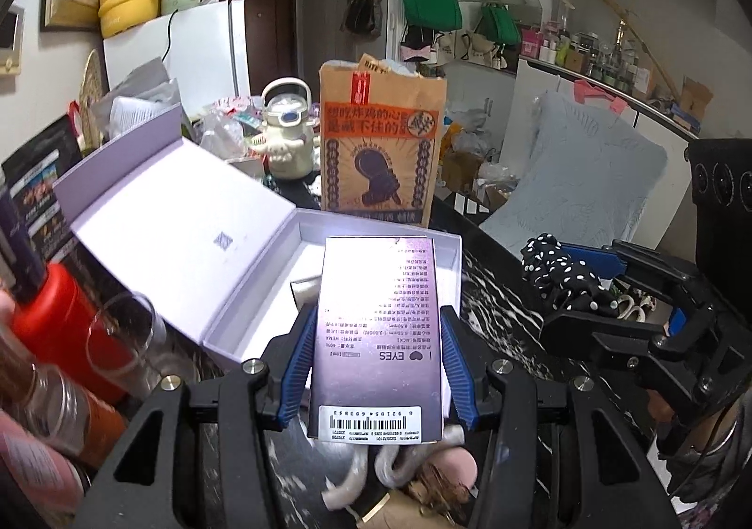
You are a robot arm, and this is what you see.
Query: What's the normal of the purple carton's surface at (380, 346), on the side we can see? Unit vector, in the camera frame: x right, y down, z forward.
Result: (0.00, -0.46, -0.89)
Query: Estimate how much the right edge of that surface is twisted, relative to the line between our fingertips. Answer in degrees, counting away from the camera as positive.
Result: -1
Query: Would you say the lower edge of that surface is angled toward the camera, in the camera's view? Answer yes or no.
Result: Yes.
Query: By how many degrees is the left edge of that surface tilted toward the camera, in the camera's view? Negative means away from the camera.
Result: 1
